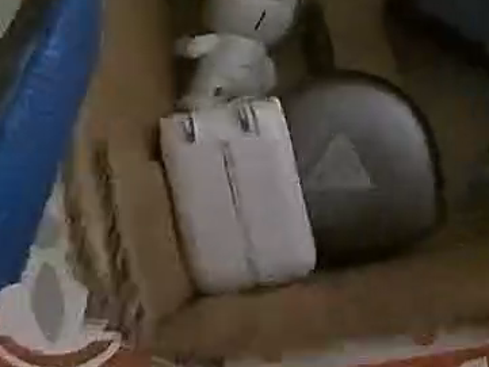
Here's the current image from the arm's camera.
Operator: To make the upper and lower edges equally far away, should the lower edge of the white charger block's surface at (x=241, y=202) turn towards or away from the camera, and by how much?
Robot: turn it towards the camera by 5 deg
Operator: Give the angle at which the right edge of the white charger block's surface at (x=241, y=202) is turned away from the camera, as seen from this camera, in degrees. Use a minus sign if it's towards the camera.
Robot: -2
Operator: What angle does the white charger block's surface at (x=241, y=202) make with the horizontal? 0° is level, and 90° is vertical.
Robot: 9 deg
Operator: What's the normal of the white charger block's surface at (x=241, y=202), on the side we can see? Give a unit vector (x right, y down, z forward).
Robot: (-0.04, 0.07, -1.00)
